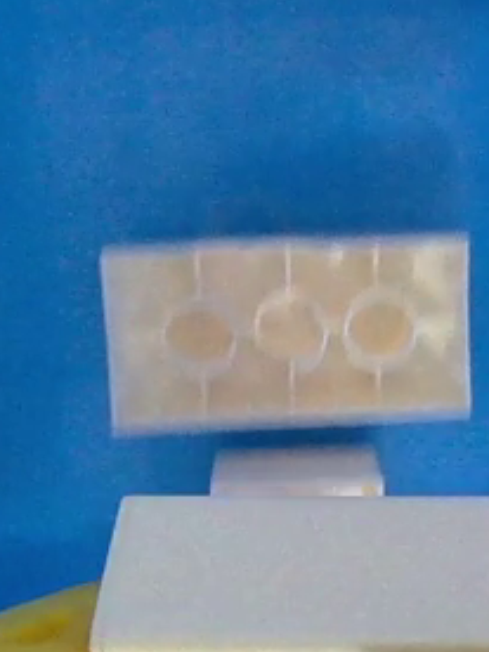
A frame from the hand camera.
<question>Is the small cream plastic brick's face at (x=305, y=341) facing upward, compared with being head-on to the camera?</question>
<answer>No</answer>
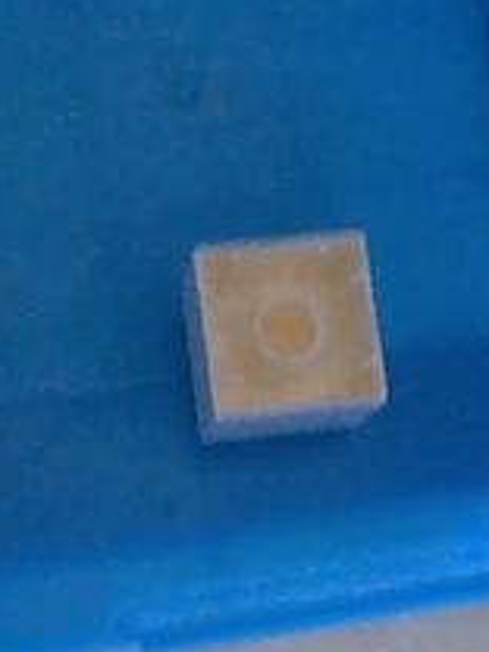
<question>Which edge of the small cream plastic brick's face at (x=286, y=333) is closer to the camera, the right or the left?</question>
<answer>Left</answer>
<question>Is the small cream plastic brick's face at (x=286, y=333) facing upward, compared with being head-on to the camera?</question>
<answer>Yes</answer>
